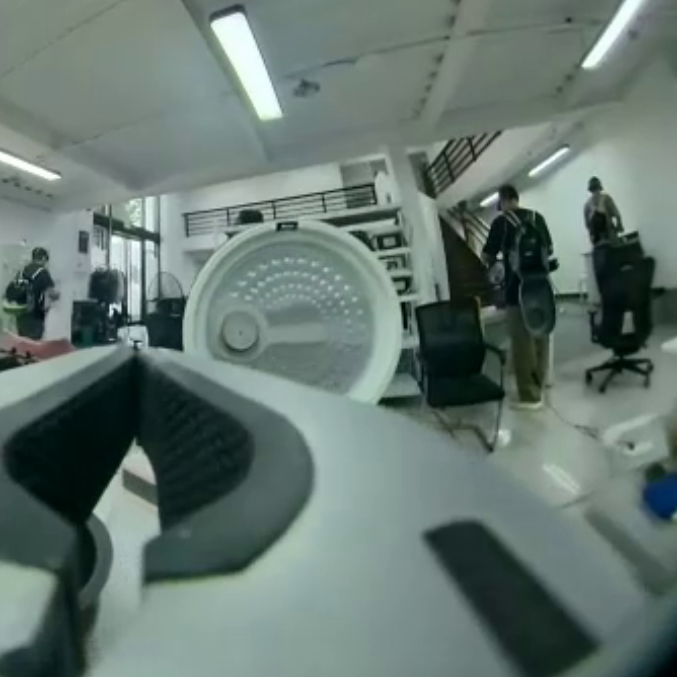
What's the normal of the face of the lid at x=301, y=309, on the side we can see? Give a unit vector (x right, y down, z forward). (0.39, 0.08, -0.92)
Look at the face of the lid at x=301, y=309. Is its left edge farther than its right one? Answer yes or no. no
